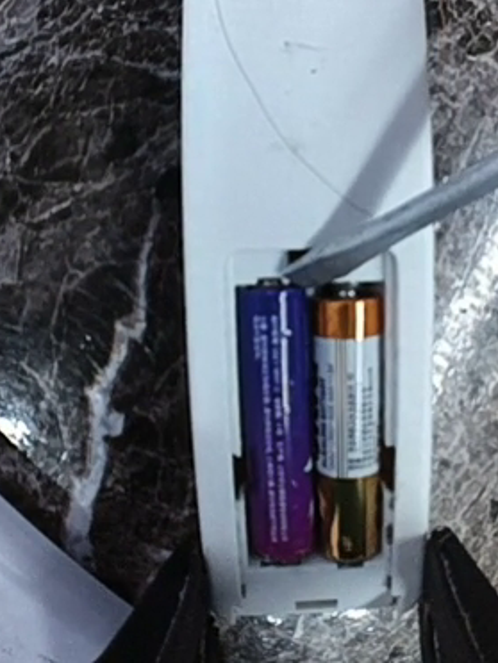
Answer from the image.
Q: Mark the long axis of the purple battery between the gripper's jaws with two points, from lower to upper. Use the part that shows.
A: [284, 563] and [272, 280]
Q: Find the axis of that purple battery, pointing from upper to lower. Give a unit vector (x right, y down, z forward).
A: x=0.04, y=0.98, z=0.21
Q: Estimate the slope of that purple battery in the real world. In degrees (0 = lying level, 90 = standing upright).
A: 2 deg.
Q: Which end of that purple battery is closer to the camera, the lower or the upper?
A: Upper.
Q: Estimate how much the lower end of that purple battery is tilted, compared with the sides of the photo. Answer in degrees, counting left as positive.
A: -3
